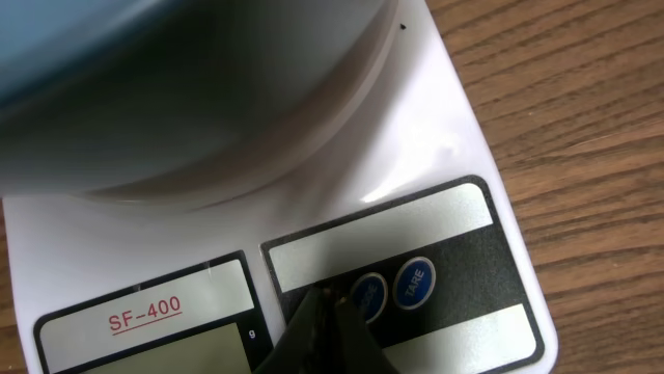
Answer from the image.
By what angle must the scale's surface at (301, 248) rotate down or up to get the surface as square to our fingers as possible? turn it down by 32°
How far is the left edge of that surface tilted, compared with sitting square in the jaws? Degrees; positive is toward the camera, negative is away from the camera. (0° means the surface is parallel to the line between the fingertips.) -3
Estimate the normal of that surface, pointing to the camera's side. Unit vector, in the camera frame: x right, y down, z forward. x=-0.05, y=-0.10, z=-0.99
